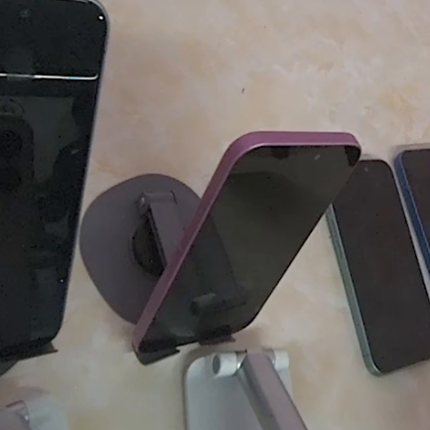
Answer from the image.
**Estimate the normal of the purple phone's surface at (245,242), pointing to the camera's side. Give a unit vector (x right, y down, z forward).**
x=0.36, y=0.76, z=-0.54

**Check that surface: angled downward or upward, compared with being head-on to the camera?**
downward

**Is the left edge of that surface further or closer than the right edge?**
closer

